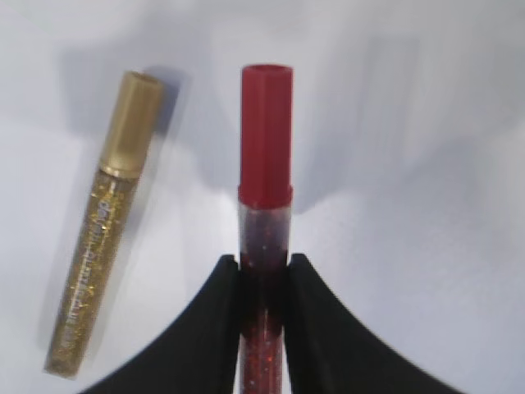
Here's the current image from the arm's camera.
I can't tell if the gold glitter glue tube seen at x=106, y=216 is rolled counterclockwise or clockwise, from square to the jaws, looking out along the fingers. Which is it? Clockwise.
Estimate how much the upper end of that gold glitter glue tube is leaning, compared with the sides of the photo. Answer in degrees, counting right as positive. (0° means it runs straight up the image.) 16
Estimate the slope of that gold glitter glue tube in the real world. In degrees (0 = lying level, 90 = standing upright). 2 degrees.
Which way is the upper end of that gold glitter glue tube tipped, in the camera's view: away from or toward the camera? Toward the camera.
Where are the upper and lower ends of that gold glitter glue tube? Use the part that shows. x=146, y=75 and x=60, y=376
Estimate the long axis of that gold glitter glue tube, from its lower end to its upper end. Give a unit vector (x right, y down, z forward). x=0.37, y=-0.85, z=-0.38
